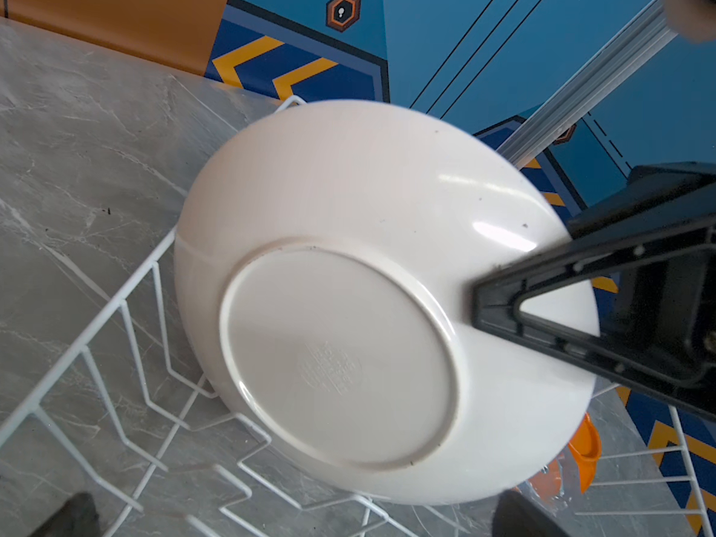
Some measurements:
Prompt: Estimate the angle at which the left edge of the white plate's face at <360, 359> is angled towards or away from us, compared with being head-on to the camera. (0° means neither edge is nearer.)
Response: 16° away

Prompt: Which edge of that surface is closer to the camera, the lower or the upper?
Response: Upper

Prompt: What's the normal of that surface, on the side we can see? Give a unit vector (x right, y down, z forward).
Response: [-0.22, 0.41, -0.88]

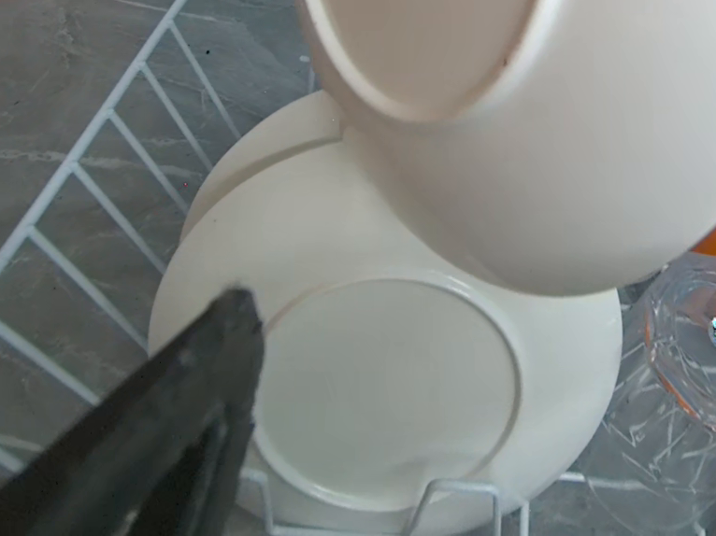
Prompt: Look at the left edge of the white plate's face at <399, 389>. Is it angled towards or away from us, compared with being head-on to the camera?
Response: Away

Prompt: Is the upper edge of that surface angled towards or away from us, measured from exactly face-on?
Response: Towards

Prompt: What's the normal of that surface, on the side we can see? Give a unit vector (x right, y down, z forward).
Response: [-0.22, 0.64, -0.74]

